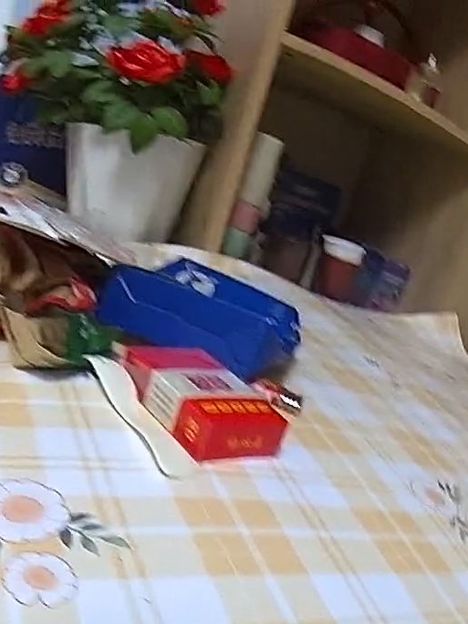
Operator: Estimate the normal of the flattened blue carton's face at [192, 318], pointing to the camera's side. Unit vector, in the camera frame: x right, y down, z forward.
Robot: (-0.15, -0.06, -0.99)
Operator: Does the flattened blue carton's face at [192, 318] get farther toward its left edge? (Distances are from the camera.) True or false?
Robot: true
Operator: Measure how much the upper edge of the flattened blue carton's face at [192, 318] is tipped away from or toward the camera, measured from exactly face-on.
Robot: 3° away from the camera
